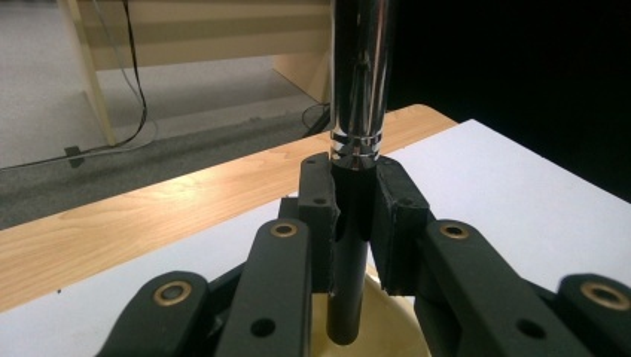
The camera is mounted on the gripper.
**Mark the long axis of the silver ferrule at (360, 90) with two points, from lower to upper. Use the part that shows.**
(354, 170) and (366, 0)

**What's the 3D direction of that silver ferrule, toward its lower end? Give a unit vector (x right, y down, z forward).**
(0.01, 0.83, 0.56)

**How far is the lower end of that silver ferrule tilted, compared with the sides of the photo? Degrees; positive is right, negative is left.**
-4

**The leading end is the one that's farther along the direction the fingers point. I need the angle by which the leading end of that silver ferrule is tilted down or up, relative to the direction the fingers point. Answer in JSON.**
{"direction": "down", "degrees": 73}

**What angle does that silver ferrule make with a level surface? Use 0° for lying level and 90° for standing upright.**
83 degrees

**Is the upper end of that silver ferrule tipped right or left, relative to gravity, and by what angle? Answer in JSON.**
{"direction": "left", "degrees": 7}

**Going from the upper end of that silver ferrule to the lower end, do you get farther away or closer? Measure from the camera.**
Farther away

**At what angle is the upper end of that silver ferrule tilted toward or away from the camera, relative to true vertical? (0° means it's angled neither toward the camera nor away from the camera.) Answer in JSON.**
{"direction": "away", "degrees": 2}

